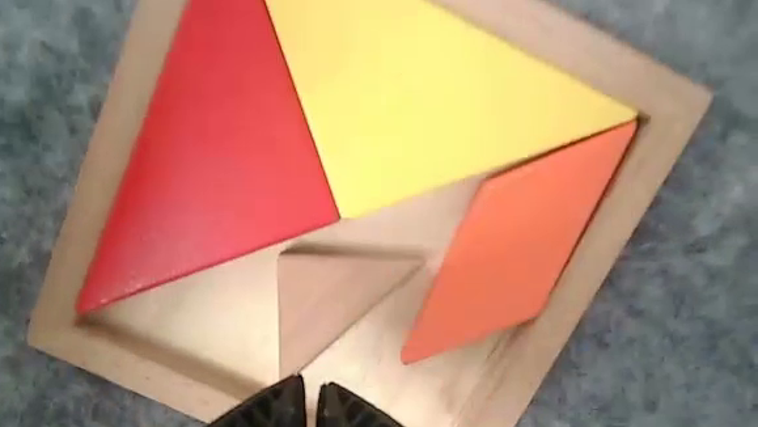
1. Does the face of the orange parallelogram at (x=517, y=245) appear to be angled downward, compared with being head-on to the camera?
yes
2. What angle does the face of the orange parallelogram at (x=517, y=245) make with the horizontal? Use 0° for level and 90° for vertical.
3 degrees
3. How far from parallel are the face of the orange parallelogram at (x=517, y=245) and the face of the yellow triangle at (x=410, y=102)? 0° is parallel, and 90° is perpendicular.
4 degrees
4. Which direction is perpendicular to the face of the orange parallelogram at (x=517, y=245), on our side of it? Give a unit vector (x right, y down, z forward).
(0.00, 0.16, -0.99)
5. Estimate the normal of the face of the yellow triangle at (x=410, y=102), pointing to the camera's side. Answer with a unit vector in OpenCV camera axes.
(0.02, 0.09, -1.00)
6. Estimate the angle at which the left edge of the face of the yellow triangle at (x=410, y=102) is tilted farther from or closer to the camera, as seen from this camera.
4 degrees closer
